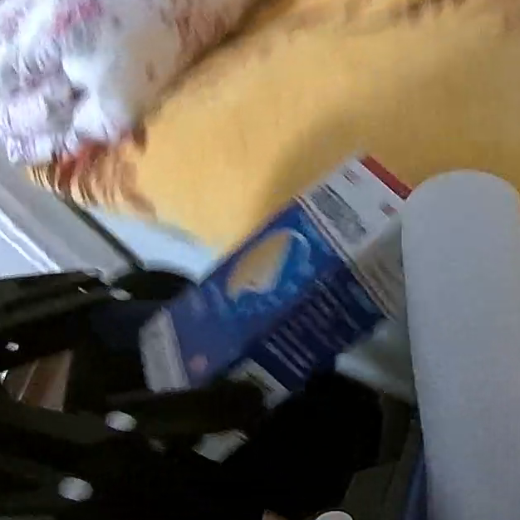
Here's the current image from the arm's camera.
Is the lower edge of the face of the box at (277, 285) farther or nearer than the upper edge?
nearer
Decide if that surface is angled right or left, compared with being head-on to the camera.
left
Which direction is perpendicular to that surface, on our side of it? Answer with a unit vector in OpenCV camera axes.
[-0.57, -0.60, -0.56]
